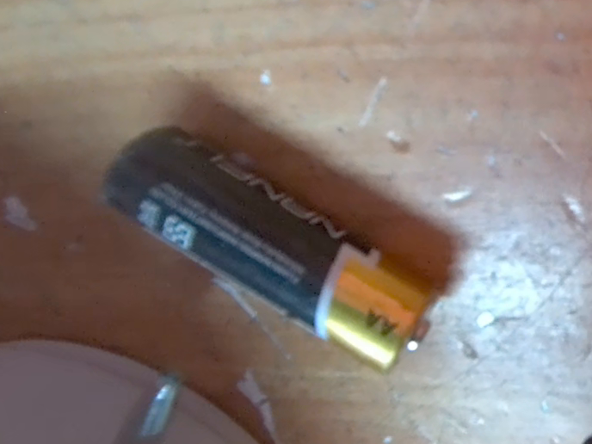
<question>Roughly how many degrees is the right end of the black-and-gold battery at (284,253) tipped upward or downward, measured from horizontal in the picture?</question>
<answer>Downward by 33°.</answer>
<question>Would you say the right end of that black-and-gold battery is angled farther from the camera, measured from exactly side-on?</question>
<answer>No.</answer>
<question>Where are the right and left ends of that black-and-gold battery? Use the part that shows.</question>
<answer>(420,339) and (122,149)</answer>
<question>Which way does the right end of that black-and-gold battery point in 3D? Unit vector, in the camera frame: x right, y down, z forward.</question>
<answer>x=0.77, y=0.55, z=-0.33</answer>
